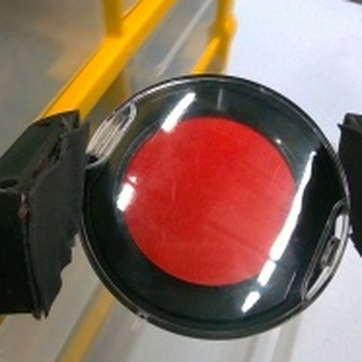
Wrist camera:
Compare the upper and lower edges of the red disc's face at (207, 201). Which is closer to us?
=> Lower
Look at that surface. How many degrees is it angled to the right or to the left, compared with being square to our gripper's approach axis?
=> 2 deg right
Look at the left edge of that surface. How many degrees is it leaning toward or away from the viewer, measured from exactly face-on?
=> 6 deg toward
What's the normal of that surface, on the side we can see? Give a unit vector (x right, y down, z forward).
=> (0.04, -0.33, -0.94)
